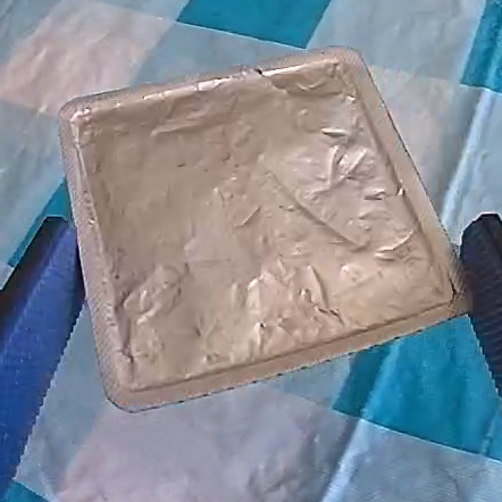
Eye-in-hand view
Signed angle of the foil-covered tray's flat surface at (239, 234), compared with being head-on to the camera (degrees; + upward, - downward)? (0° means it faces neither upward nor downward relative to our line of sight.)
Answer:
26
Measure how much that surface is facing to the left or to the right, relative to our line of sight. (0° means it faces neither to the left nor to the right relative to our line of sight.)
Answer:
0 degrees
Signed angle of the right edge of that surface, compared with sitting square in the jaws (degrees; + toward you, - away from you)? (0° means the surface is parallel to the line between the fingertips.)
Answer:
-3
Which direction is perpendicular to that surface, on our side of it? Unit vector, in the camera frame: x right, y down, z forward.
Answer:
x=0.01, y=-0.41, z=-0.91
